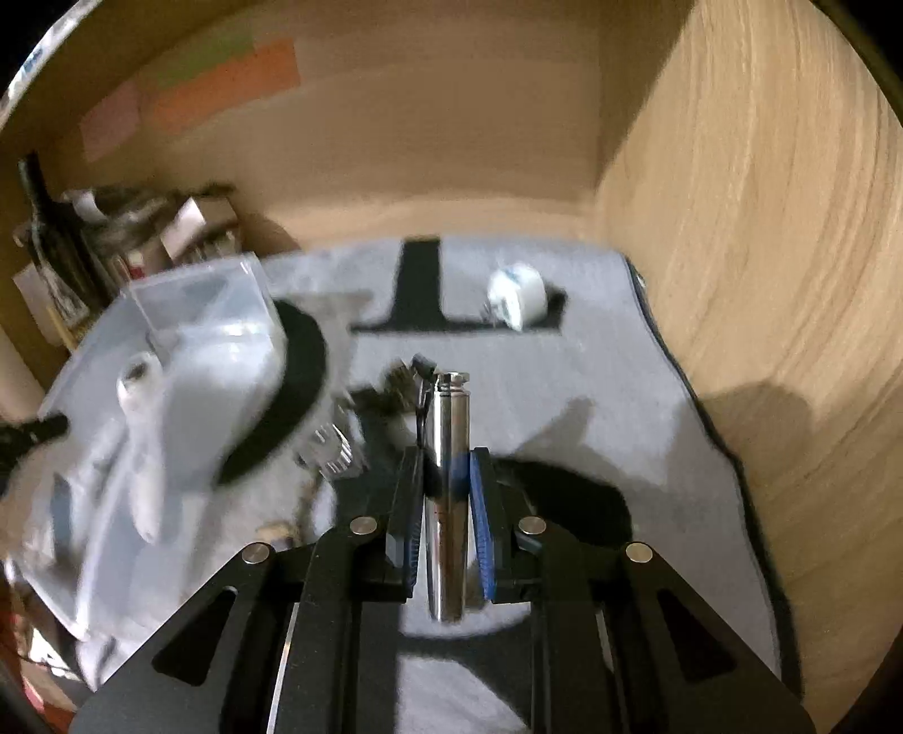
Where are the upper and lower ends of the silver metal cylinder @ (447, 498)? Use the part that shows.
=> (448, 372) and (445, 622)
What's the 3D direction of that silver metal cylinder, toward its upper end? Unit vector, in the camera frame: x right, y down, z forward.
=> (0.01, -1.00, 0.05)
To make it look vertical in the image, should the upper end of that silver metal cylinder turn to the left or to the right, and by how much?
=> turn it 1° to the left
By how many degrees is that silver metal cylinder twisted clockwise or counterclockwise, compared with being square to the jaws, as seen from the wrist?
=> 0°
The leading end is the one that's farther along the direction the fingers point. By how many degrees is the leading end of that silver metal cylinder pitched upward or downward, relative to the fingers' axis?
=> 73° upward
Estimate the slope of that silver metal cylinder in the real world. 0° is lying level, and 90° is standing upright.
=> 41°
